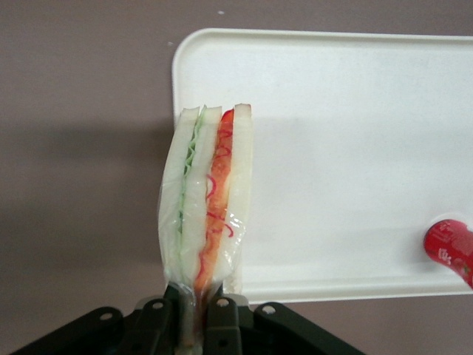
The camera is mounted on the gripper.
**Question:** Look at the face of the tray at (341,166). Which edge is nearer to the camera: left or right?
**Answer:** left

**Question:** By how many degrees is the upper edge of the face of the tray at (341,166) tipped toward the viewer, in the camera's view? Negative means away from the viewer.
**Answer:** 12

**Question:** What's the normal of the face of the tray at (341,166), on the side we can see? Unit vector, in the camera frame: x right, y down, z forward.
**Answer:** x=0.07, y=0.23, z=-0.97

